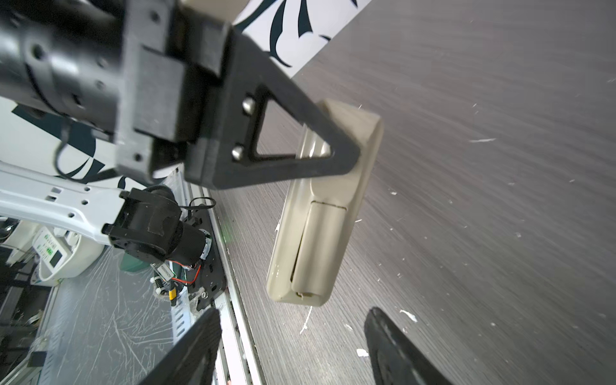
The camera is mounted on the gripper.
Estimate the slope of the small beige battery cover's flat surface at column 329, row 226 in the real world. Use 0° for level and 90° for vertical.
54°
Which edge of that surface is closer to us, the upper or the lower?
the upper edge
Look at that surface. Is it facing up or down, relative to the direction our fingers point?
up
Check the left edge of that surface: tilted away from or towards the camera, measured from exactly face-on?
towards the camera
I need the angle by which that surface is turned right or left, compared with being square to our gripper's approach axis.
6° right
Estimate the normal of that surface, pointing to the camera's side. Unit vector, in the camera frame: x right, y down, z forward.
[0.18, 0.17, -0.97]
